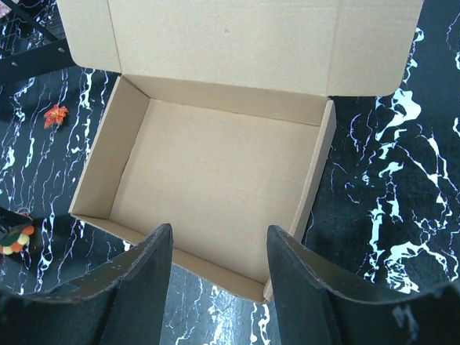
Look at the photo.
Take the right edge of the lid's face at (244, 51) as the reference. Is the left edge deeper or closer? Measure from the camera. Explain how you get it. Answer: Normal (right, down, forward): [-0.49, 0.42, -0.76]
Result: deeper
